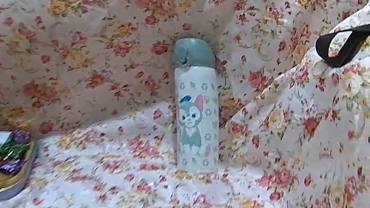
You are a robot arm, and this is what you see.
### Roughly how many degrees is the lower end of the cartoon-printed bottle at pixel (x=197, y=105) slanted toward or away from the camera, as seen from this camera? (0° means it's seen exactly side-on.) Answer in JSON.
{"direction": "none", "degrees": 0}

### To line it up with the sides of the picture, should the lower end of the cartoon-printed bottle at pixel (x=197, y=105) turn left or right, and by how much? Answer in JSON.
{"turn": "left", "degrees": 4}

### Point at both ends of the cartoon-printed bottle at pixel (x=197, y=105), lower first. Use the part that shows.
(x=198, y=173) and (x=190, y=37)

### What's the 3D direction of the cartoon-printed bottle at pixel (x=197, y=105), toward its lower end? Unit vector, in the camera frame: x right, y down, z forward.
[0.03, 1.00, -0.01]

